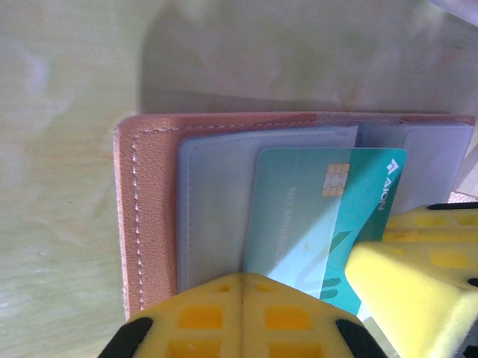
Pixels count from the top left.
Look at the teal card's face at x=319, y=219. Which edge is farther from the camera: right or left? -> Right.
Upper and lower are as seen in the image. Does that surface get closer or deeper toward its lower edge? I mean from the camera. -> Deeper.
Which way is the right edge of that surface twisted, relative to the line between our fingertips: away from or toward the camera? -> Away.
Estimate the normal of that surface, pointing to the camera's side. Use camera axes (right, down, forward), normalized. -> (0.35, 0.37, -0.86)
